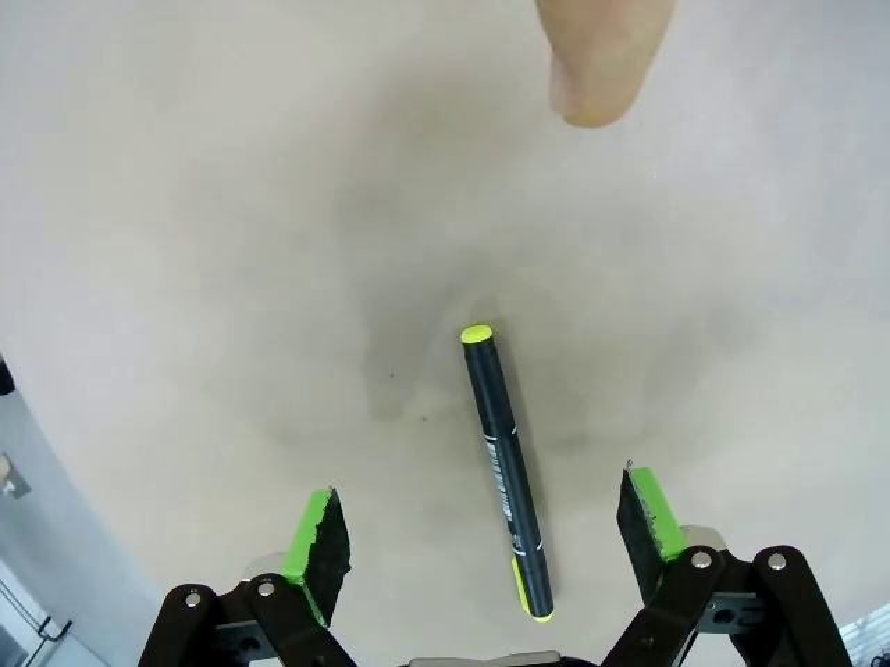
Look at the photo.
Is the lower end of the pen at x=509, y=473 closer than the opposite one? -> No.
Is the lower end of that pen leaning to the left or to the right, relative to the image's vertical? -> Right.
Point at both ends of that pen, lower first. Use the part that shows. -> x=542, y=621 and x=474, y=325
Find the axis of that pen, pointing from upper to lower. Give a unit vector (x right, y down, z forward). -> [0.24, 0.91, 0.34]
